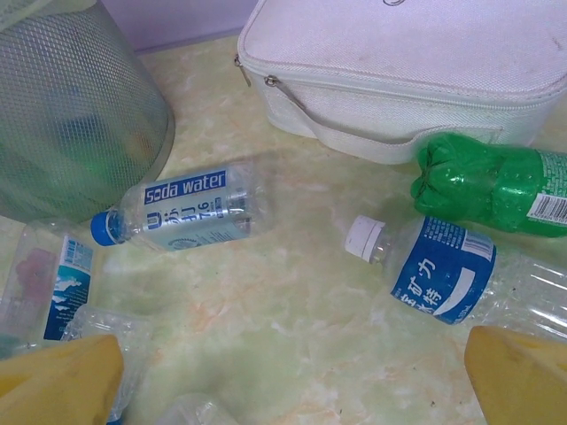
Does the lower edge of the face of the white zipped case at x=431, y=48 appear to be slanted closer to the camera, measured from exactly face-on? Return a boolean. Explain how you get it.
Normal (right, down, forward): (-0.23, -0.43, -0.87)
Result: True
